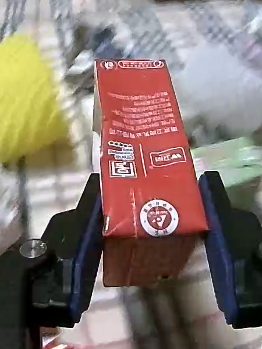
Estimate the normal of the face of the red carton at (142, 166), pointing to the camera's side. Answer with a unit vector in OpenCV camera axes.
[0.04, -0.59, -0.80]
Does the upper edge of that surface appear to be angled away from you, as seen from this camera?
Yes
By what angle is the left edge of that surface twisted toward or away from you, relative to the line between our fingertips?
Toward by 4°
